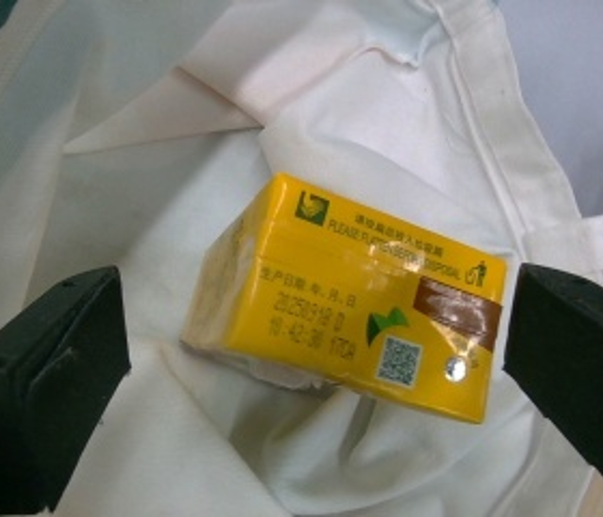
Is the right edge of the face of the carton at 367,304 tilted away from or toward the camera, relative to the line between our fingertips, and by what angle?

away by 12 deg

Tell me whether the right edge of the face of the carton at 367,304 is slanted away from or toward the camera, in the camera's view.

away

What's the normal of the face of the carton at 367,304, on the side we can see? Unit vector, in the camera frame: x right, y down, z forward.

x=0.26, y=-0.18, z=-0.95

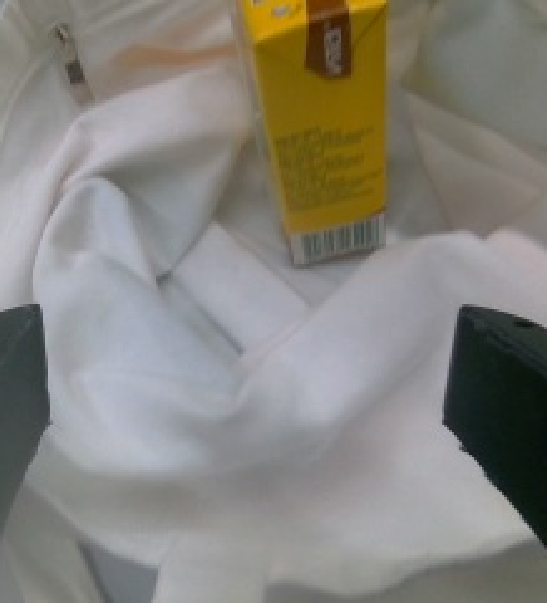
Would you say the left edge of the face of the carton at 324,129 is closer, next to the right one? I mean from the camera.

yes

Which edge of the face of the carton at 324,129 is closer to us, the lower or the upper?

upper

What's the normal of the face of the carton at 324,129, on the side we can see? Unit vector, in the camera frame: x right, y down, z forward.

x=0.16, y=0.76, z=-0.63

